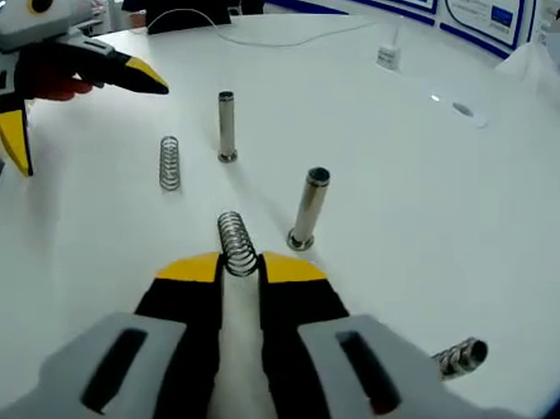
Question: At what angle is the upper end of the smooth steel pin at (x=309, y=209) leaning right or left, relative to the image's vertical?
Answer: 17 degrees right

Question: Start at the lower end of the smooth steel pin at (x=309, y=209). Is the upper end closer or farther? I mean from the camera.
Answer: Closer

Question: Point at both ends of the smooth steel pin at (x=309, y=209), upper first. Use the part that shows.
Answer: (x=321, y=167) and (x=296, y=250)

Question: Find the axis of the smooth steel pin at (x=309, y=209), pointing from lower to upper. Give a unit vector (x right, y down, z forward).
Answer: (0.10, -0.62, -0.78)

